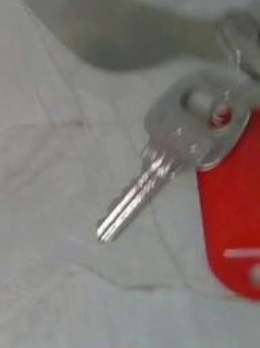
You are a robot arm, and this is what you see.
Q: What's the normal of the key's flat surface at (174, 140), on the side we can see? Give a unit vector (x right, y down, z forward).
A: x=-0.42, y=-0.09, z=-0.90
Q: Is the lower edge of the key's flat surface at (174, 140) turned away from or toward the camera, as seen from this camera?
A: toward the camera
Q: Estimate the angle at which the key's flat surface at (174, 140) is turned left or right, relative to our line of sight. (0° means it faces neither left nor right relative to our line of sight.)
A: 22 deg left
